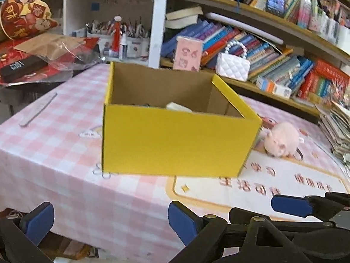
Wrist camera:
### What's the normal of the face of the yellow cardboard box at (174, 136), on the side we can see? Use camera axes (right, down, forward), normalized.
[0.19, 0.56, -0.81]

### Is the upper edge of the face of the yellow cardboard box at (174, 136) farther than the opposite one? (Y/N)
N

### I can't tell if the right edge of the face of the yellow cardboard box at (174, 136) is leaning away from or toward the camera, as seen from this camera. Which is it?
Away

